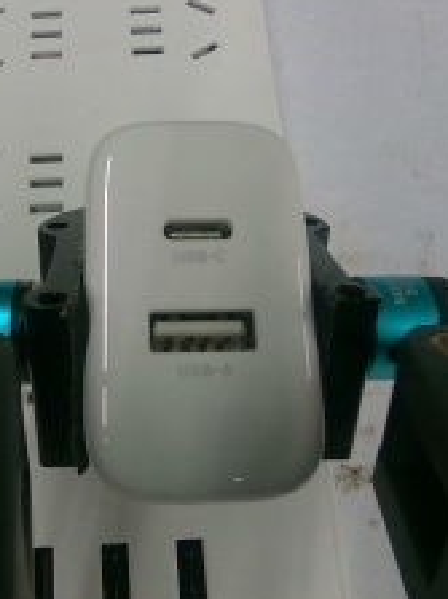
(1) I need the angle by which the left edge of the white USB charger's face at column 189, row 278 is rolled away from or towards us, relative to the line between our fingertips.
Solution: 0 degrees
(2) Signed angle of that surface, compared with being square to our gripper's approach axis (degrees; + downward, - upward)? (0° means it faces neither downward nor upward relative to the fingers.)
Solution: -35
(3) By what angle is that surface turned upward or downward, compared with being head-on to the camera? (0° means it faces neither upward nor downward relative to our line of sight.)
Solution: 19 degrees up
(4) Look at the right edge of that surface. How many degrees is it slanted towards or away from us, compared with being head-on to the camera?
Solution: 6 degrees away
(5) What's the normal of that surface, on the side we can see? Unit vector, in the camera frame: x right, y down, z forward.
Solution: (0.15, -0.28, -0.95)
